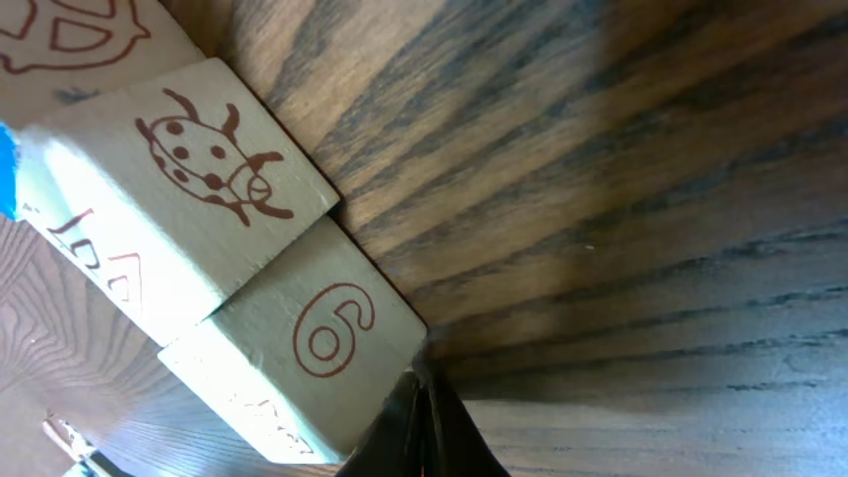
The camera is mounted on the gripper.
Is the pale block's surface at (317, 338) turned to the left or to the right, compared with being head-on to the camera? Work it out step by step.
Normal (right, down, forward): [0.57, -0.22, -0.79]
Result: to the right

